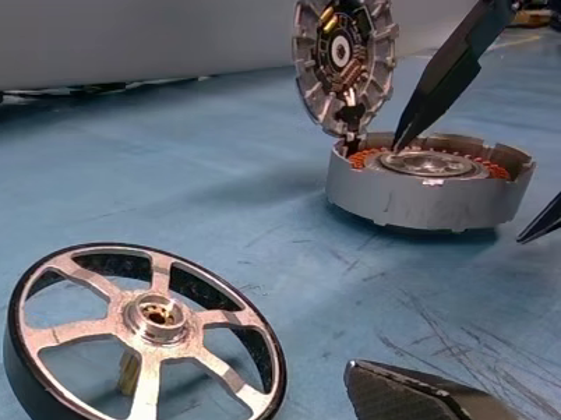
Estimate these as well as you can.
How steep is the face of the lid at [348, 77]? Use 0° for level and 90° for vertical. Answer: 73 degrees.
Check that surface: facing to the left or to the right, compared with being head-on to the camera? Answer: Right.
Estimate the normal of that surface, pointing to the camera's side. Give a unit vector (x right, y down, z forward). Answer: [0.13, 0.08, -0.99]
